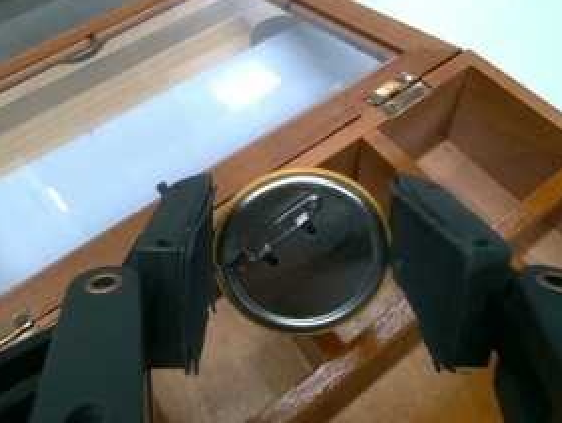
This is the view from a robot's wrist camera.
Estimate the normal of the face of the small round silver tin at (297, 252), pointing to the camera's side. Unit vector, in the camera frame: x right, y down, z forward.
(0.03, 0.09, -1.00)
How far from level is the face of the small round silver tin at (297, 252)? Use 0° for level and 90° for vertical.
34 deg
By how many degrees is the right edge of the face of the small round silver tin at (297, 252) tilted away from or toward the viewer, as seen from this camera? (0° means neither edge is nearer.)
4 deg away from the viewer
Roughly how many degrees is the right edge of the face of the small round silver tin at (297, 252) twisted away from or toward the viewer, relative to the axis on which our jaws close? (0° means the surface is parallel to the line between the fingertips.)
1 deg toward the viewer
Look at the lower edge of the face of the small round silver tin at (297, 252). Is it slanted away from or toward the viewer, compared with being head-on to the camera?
Away from the viewer
